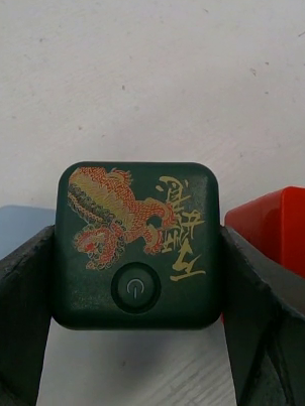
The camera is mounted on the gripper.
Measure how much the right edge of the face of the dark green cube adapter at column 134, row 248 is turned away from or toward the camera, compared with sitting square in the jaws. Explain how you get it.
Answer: Normal (right, down, forward): (0.00, -0.21, -0.98)
Line between the fingertips: (1.00, 0.00, -0.01)
Result: 0 degrees
